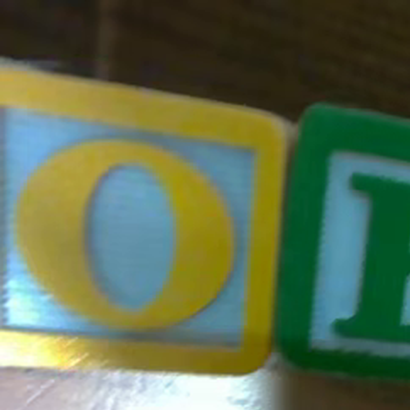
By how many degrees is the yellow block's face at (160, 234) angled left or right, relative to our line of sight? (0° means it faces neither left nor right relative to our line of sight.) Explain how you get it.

Normal (right, down, forward): (-0.28, 0.05, -0.96)
Result: left by 20°

